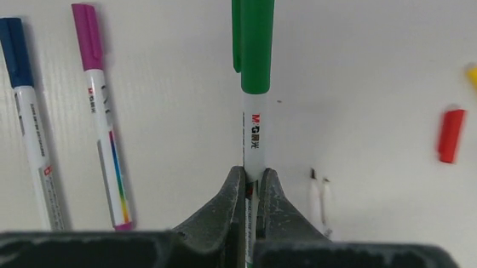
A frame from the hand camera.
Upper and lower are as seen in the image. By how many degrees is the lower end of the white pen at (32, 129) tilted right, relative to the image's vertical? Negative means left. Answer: 11
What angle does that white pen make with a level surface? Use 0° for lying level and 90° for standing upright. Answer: 1°
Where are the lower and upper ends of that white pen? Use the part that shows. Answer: (53, 232) and (10, 17)
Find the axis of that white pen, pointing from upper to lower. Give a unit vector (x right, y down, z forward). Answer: (0.20, 0.98, -0.04)
